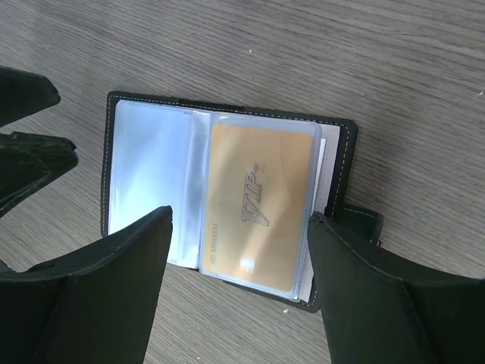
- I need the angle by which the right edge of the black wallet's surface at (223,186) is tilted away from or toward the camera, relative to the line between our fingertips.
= toward by 23°
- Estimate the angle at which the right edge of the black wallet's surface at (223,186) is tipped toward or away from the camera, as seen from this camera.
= toward by 27°
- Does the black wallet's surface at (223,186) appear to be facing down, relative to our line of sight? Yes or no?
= yes
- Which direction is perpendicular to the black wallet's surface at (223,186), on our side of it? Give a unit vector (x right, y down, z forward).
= (-0.40, 0.14, -0.91)
